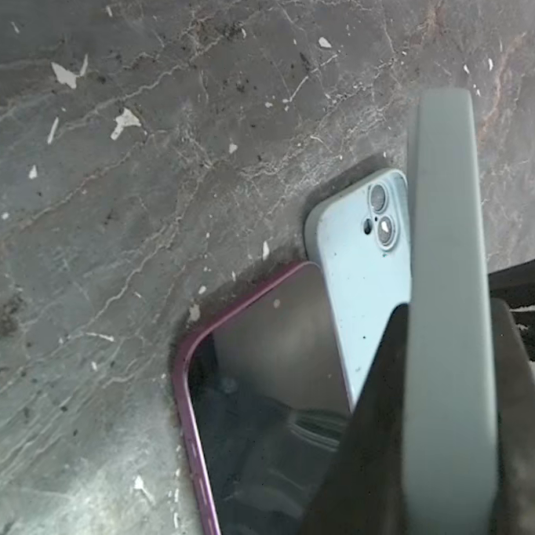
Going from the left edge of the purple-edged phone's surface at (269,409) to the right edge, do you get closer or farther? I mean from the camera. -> Farther.
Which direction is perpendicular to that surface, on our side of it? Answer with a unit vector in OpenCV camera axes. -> (0.69, 0.06, -0.73)
